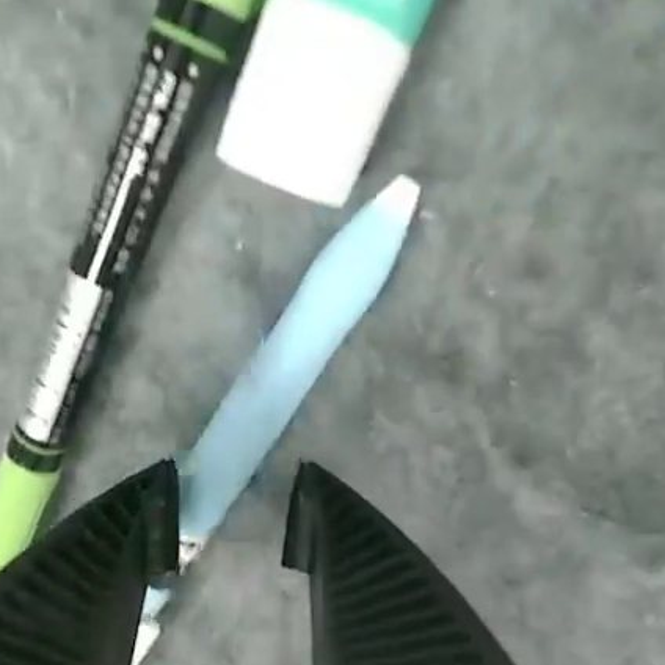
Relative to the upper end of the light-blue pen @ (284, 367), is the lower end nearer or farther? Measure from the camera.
Farther.

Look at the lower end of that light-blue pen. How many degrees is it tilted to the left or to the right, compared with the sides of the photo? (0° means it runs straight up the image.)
Left by 34 degrees.

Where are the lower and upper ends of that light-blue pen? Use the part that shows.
(161, 549) and (412, 179)

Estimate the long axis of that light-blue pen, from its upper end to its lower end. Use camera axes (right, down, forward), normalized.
x=-0.55, y=0.80, z=0.22

